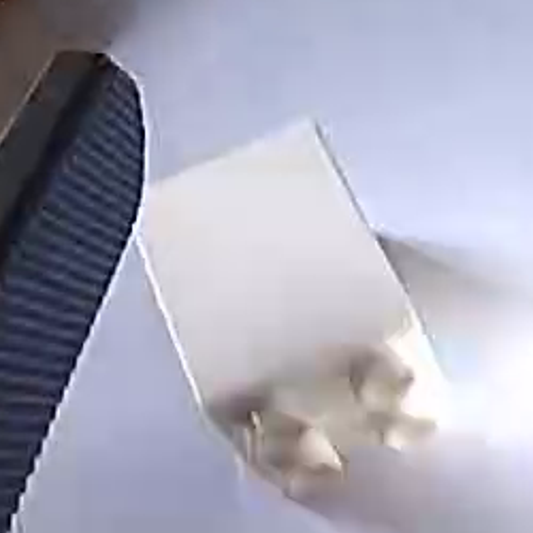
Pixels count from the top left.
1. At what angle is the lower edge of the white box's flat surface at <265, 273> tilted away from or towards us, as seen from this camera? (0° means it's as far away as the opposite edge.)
towards us by 29°
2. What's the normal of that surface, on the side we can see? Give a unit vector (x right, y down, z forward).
[-0.25, -0.47, -0.85]
